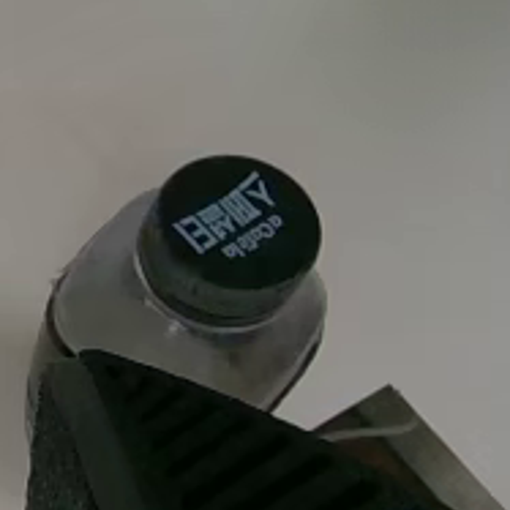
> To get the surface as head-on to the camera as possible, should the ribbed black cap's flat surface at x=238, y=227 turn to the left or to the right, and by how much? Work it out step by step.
Normal (right, down, forward): (0.29, -0.46, -0.84)
Result: Turn it to the left by 18 deg
